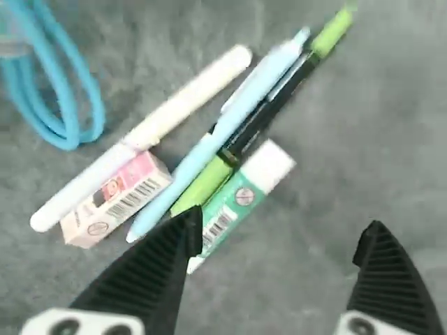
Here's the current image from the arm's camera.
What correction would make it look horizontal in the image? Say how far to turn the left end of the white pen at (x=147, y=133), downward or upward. Turn it 39° up.
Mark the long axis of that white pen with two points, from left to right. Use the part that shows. (x=31, y=227) and (x=250, y=49)
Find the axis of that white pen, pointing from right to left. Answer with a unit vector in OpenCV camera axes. x=-0.77, y=0.64, z=-0.01
